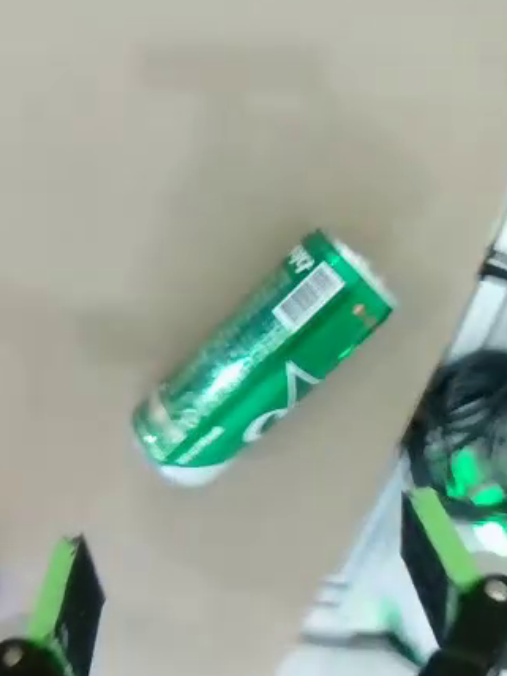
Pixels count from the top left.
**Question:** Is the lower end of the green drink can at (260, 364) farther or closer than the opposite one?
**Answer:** farther

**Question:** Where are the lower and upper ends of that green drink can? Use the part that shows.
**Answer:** (157, 468) and (363, 260)

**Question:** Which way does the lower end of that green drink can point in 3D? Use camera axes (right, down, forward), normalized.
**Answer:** (-0.68, 0.70, 0.23)

